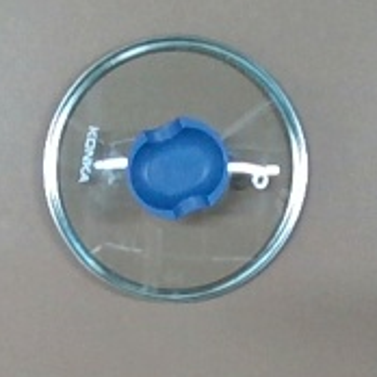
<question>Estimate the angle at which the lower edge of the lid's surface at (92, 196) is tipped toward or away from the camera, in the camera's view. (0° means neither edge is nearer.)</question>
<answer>1 degree toward</answer>
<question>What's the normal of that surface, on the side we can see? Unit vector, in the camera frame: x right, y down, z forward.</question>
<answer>(0.06, -0.02, -1.00)</answer>
